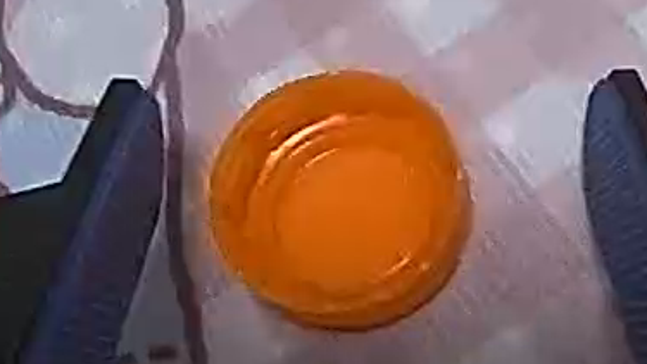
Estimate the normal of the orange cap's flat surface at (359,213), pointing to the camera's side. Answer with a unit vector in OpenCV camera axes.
[-0.24, -0.29, -0.93]
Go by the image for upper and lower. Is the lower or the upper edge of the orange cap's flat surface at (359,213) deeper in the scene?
Upper.
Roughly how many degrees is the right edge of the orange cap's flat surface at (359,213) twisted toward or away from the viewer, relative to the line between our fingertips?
Toward by 12 deg.
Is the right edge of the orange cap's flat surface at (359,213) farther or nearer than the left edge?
Nearer.
